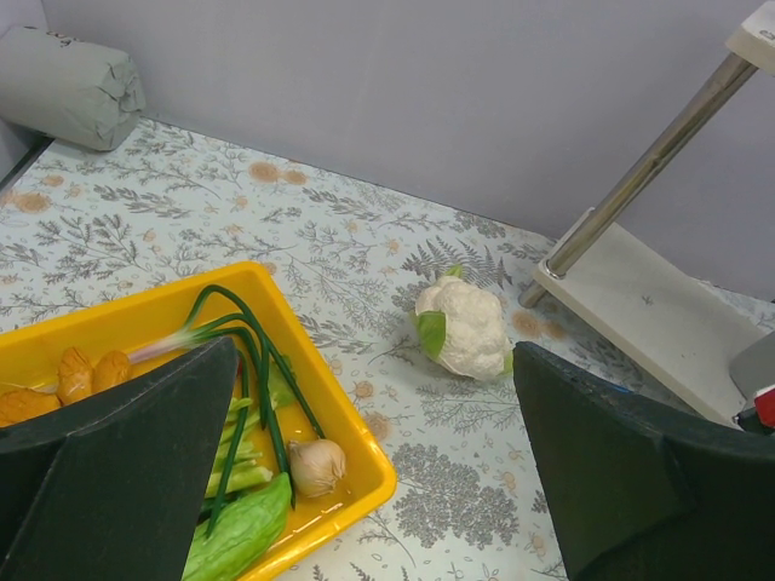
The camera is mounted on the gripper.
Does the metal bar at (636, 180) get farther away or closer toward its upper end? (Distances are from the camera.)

Closer.

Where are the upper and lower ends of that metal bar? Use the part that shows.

(746, 61) and (550, 273)

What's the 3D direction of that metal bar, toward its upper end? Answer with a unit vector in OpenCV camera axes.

(0.30, -0.58, -0.76)

